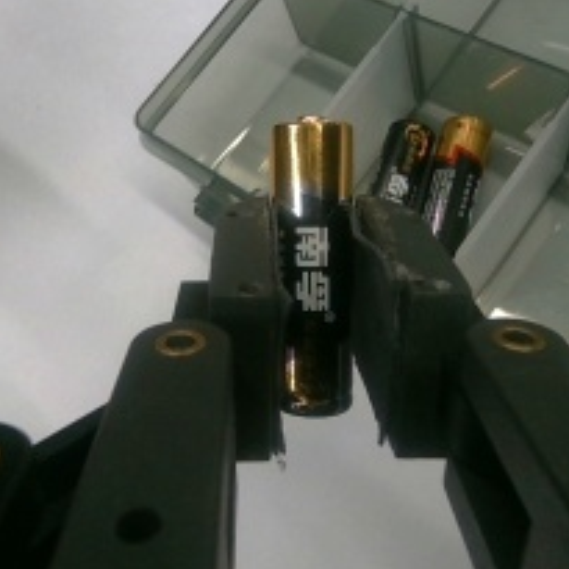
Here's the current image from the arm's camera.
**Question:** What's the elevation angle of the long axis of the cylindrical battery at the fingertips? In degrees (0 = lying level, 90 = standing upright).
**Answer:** 29°

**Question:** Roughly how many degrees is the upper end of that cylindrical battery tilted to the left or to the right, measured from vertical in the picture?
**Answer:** 1° left

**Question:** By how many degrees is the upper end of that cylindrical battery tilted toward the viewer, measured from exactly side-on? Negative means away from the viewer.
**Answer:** 10

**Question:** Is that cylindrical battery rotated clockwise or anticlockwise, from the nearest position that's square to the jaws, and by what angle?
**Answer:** 2° anticlockwise

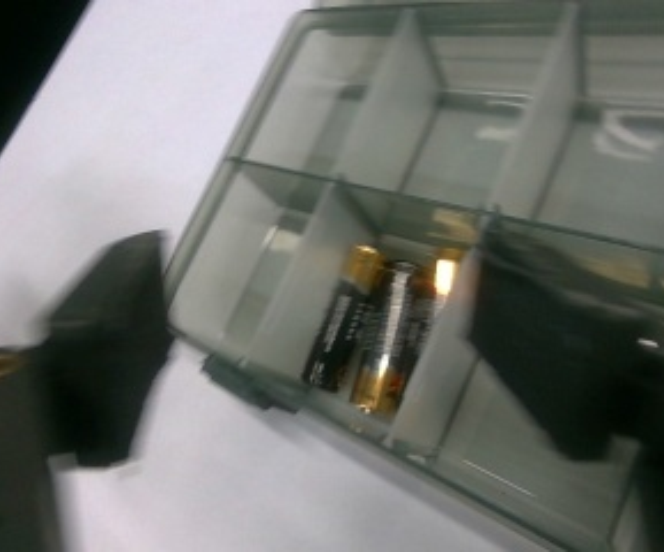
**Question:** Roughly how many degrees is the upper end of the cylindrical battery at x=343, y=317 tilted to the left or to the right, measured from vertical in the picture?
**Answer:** 20° right

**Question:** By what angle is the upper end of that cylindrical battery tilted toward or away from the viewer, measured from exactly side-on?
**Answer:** 5° away

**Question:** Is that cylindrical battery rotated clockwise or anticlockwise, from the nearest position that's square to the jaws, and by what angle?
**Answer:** 22° clockwise

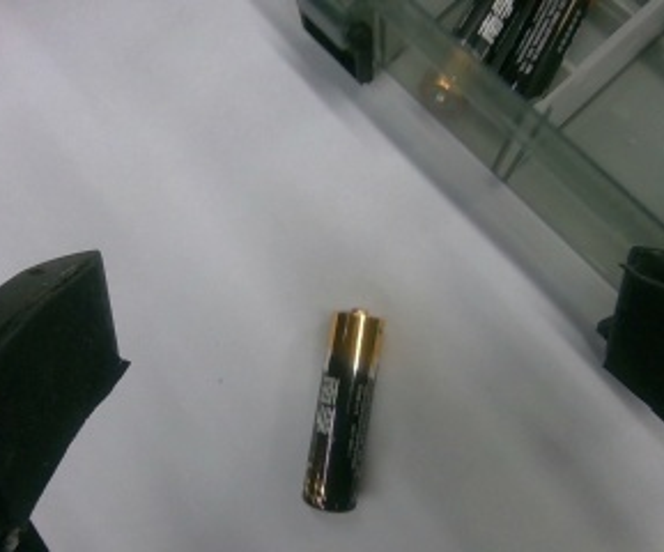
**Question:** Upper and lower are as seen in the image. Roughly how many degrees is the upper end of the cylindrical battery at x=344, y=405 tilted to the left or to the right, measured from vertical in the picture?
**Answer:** 10° right

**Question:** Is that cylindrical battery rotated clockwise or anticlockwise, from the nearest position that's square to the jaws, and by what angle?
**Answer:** 11° clockwise

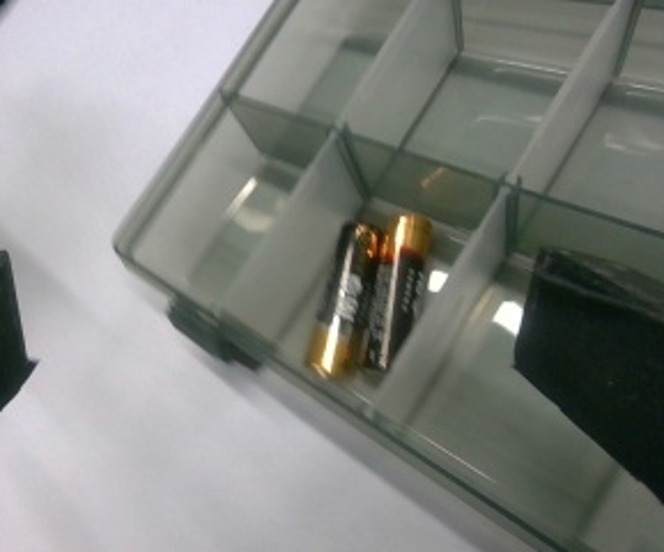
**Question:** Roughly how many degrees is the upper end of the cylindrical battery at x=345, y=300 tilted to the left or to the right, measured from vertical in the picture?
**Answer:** 13° right

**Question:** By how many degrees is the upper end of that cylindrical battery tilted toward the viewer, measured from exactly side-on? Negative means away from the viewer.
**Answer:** -13

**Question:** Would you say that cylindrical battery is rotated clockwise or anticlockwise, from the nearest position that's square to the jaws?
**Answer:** Clockwise

